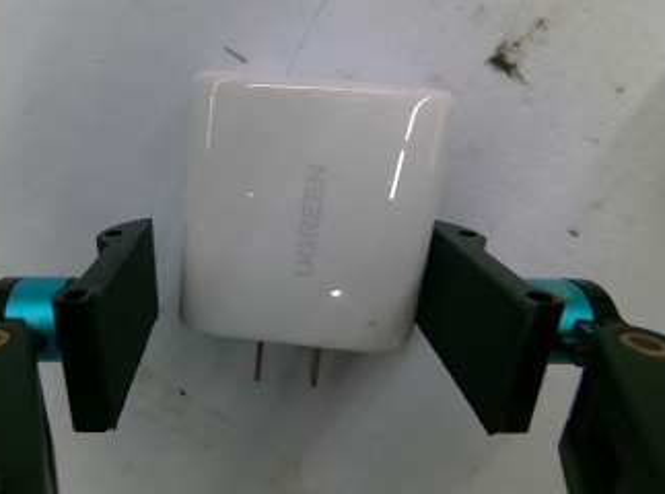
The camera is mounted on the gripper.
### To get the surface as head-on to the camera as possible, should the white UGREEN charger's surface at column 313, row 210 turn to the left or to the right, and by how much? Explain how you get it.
Normal (right, down, forward): x=0.11, y=0.23, z=-0.97
Result: Turn it to the left by 4 degrees.

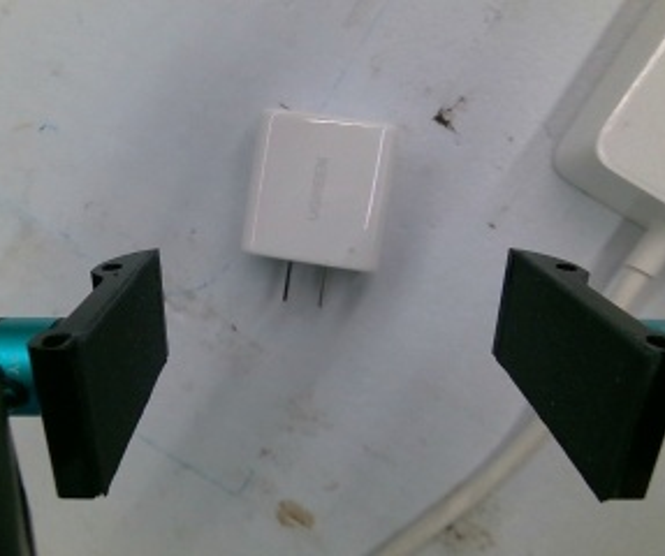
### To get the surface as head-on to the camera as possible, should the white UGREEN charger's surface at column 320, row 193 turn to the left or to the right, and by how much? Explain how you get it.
Normal (right, down, forward): x=-0.01, y=0.04, z=-1.00
Result: Turn it to the right by 2 degrees.

